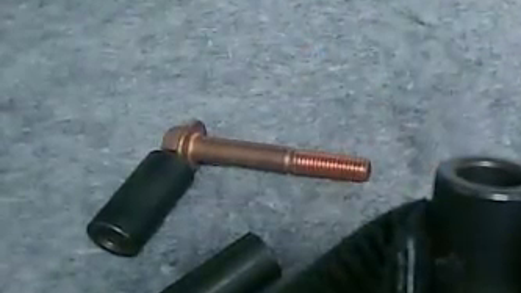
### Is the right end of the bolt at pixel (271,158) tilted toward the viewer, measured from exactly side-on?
yes

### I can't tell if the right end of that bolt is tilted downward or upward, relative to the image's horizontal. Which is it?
down

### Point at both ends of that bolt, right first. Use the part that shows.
(370,172) and (162,142)

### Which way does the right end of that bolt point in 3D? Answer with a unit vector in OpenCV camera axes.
x=0.92, y=0.16, z=-0.36

